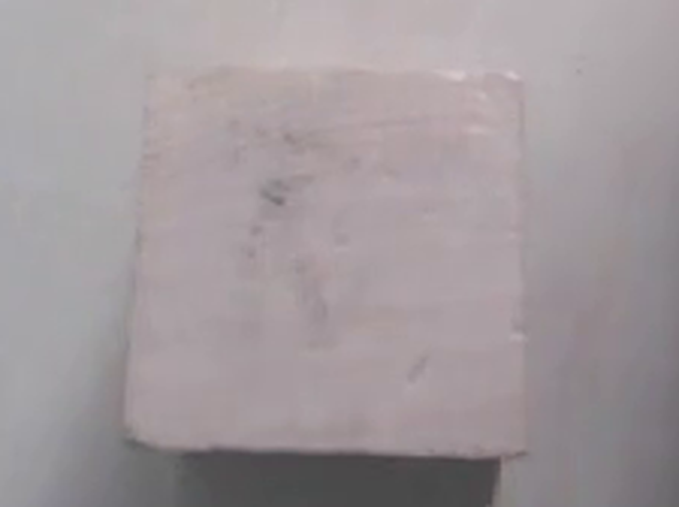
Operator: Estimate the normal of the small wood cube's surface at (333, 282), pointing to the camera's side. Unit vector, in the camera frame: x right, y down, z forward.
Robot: [-0.05, -0.17, -0.98]
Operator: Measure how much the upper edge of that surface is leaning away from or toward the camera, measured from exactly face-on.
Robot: 9 degrees away from the camera
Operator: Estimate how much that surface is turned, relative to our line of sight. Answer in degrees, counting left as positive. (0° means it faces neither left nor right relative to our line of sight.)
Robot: 3
